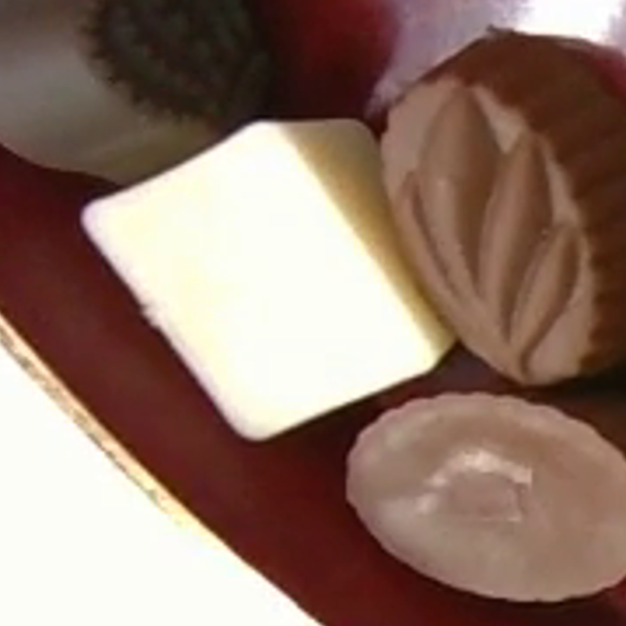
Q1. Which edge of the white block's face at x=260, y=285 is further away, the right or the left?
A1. the left edge

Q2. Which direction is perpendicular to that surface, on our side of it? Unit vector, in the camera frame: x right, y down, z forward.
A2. (-0.55, 0.35, -0.76)

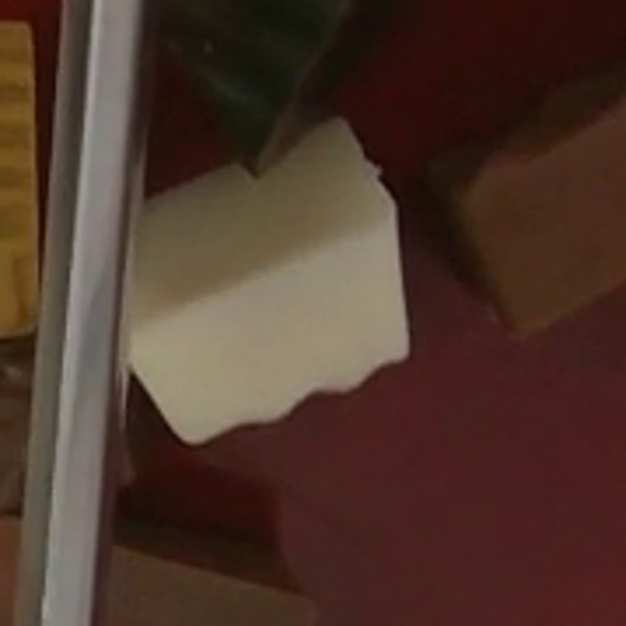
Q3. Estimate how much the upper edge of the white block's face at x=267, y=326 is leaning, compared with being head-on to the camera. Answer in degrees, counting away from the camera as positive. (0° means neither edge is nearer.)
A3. -25

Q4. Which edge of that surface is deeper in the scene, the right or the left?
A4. the right edge

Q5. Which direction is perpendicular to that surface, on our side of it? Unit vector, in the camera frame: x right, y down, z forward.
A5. (0.20, 0.41, -0.89)

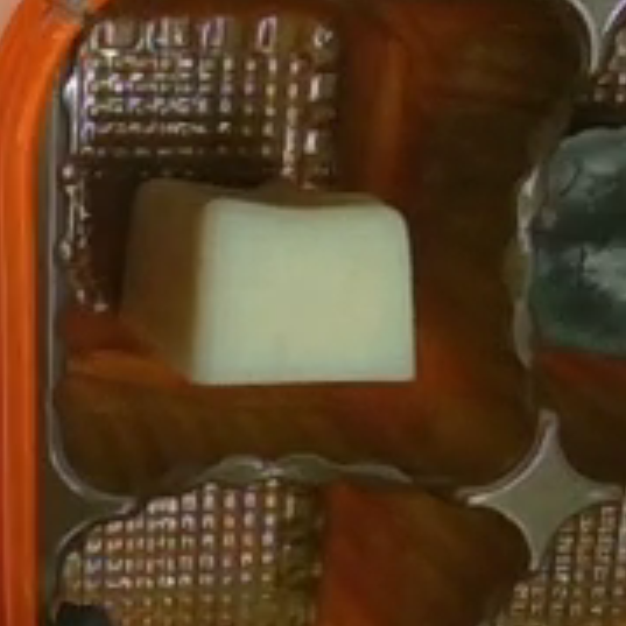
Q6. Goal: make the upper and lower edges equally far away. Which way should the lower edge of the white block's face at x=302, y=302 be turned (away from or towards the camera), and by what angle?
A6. turn it 5 degrees towards the camera

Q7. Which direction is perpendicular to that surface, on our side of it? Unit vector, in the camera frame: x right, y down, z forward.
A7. (0.32, 0.10, -0.94)

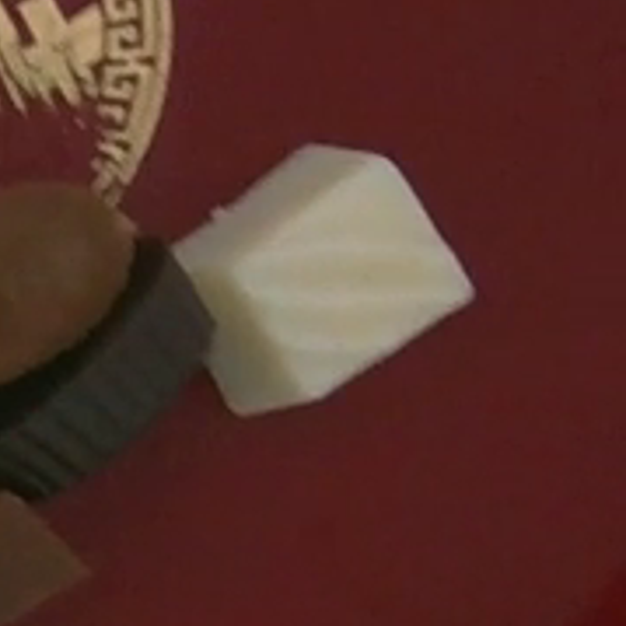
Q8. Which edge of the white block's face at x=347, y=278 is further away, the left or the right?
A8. the right edge

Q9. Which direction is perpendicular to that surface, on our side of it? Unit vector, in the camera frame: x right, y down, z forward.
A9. (0.52, -0.02, -0.85)

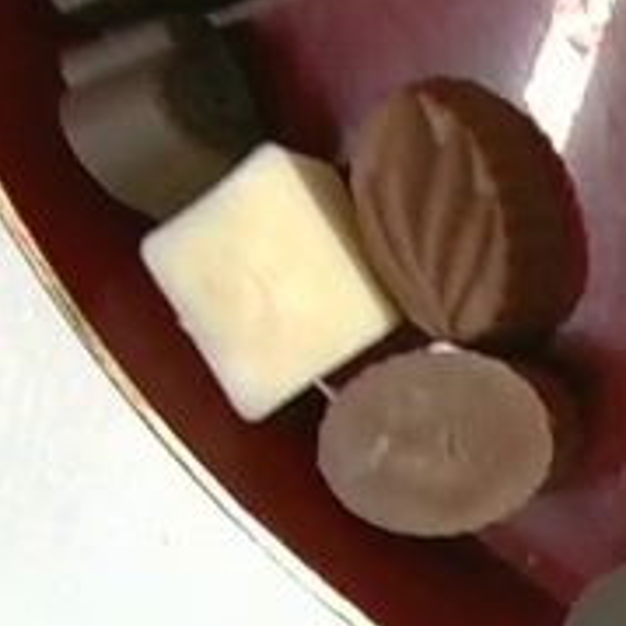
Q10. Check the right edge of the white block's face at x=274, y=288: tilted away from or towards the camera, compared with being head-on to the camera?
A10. towards the camera

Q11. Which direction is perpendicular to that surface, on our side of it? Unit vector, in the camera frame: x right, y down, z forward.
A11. (-0.50, 0.12, -0.86)

